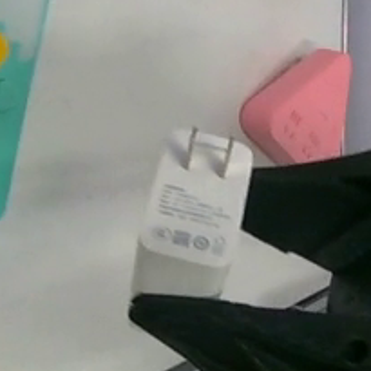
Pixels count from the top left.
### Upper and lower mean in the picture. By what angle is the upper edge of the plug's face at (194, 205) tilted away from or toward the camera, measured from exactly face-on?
away from the camera by 34 degrees

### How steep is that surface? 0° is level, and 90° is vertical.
58 degrees

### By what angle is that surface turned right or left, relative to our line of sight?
right by 11 degrees

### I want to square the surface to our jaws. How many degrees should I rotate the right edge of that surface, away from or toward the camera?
turn it toward the camera by 9 degrees

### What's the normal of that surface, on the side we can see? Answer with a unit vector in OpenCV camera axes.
[0.15, -0.57, -0.81]

